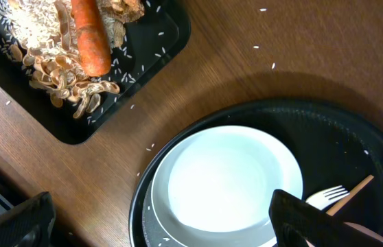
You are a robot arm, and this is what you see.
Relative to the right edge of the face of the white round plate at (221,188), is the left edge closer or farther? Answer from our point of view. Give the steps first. Normal (right, down, forward): (0.08, 0.27, -0.96)
Result: closer
